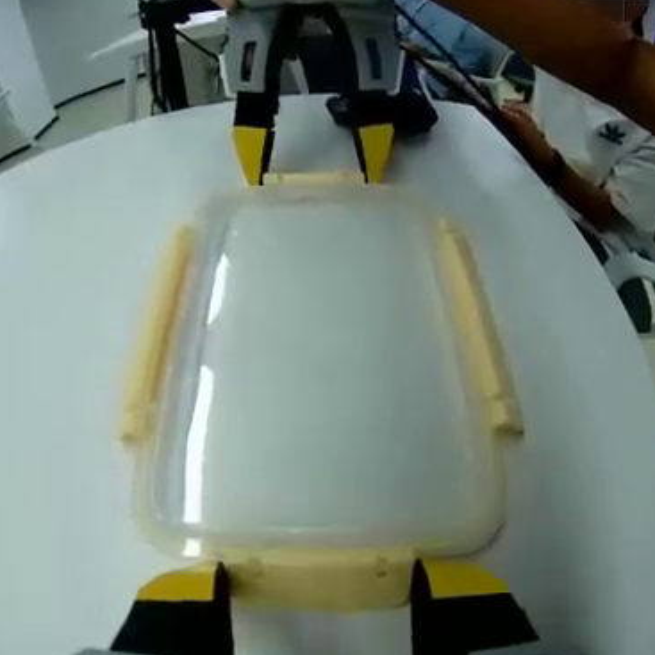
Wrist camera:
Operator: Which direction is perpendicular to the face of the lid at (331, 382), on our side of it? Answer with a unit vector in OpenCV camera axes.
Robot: x=0.01, y=-0.59, z=-0.81
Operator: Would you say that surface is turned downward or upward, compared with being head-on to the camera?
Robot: Up.
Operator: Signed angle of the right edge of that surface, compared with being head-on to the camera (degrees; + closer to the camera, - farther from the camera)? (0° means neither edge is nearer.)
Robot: -2
